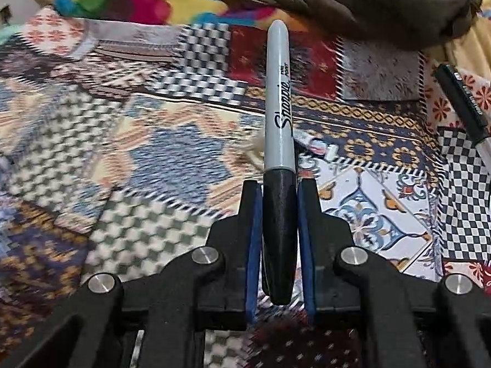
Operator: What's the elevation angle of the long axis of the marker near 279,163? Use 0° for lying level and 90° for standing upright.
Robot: 8°
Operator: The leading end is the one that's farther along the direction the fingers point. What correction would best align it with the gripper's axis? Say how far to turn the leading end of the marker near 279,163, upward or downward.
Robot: turn it downward by 35°
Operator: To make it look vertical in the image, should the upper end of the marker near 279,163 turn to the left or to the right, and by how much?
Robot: turn it to the right by 1°
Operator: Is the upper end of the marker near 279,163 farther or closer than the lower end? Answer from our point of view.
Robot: farther
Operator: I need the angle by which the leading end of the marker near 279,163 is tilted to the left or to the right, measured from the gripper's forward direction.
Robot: to the left by 1°
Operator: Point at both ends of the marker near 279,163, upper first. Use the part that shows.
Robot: 276,20 and 282,304
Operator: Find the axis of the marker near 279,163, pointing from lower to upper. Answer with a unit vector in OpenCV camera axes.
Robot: (0.04, -0.90, 0.44)
